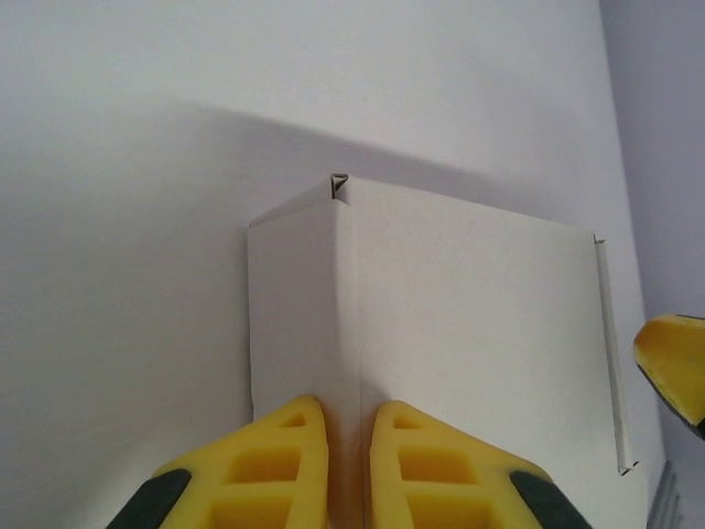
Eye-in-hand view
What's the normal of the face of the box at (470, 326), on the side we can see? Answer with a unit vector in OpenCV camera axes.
x=0.67, y=-0.12, z=-0.73

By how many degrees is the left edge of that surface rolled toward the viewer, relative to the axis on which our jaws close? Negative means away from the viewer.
43

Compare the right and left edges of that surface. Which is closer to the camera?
left

